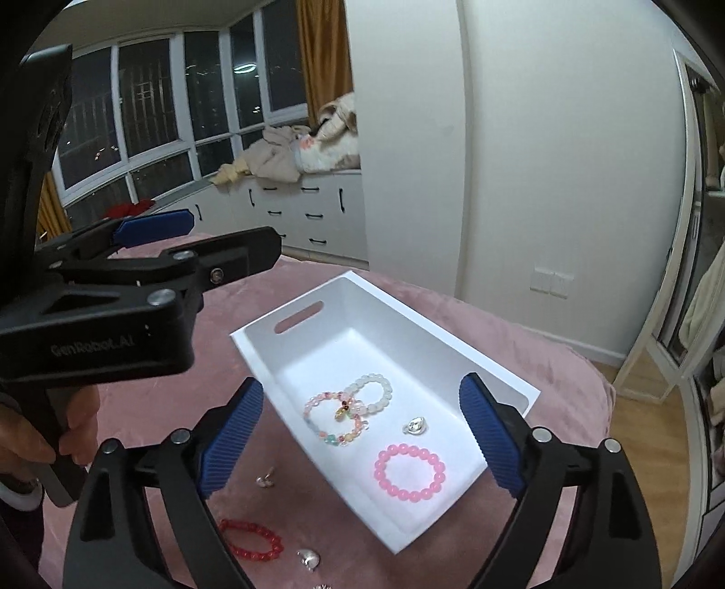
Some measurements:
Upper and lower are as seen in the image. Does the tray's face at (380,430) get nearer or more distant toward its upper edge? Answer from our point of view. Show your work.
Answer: Normal (right, down, forward): x=-0.09, y=-0.80, z=-0.59
Result: more distant
